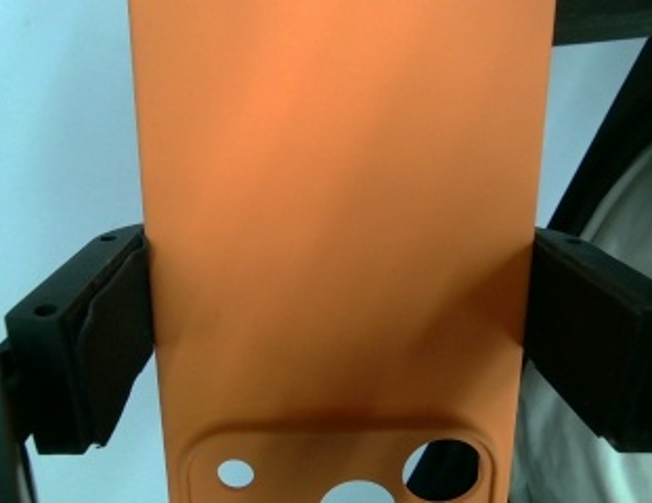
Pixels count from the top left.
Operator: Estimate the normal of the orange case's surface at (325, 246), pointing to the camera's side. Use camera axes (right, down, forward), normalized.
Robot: x=0.05, y=0.21, z=-0.98
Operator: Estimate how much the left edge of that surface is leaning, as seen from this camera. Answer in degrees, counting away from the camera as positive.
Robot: -3
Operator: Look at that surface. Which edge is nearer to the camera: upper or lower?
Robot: the upper edge
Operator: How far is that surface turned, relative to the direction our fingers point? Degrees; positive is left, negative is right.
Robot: -1
